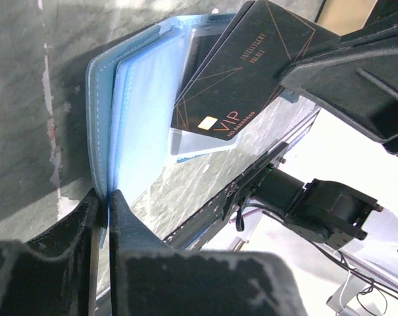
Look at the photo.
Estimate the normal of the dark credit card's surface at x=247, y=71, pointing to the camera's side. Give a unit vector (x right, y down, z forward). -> [0.24, 0.71, -0.66]
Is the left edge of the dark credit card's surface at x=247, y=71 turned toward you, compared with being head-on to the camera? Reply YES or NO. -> YES
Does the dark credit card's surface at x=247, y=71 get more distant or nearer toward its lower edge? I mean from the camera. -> more distant
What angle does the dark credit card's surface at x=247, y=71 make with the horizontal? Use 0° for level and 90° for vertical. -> 40°
